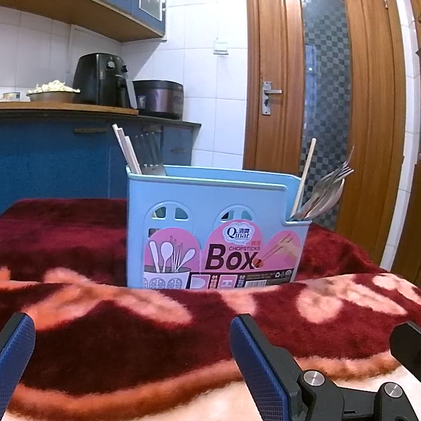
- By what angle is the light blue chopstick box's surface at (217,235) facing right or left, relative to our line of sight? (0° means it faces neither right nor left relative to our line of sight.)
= 18° right
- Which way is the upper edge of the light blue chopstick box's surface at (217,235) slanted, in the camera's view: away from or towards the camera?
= towards
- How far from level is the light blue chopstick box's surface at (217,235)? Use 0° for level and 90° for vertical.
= 89°
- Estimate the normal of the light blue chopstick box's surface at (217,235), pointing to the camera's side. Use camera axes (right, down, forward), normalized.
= [0.27, 0.29, -0.92]
